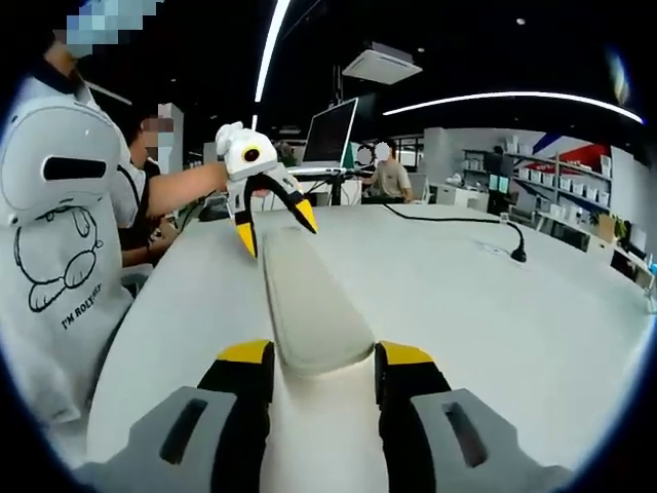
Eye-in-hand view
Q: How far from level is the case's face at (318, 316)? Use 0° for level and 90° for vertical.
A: 3 degrees
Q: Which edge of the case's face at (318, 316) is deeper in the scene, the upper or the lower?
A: Upper
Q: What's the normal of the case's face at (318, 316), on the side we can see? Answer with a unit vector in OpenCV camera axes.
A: (-0.04, -0.93, -0.35)
